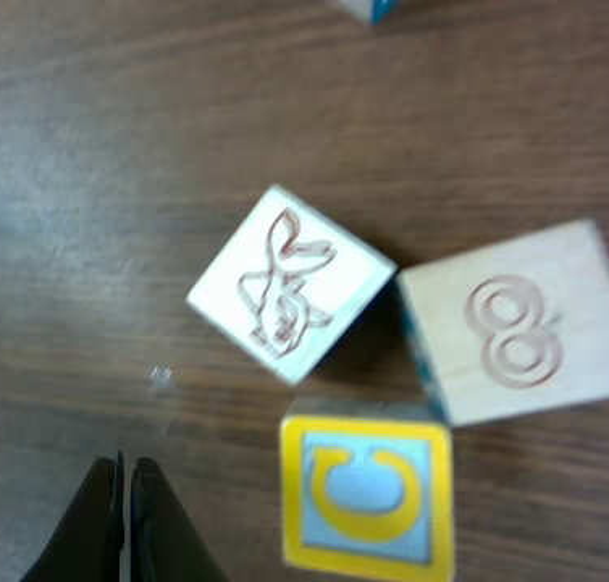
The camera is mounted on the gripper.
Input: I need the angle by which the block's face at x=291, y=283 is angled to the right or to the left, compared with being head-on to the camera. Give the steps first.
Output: Normal (right, down, forward): x=-0.08, y=-0.05, z=-1.00
Result: To the left by 6°.
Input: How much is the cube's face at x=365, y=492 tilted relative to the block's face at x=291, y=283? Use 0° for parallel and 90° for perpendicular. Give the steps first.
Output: Normal (right, down, forward): x=-0.08, y=-0.02, z=-1.00
Other normal: x=-0.08, y=-0.05, z=-1.00
Result: 2°.
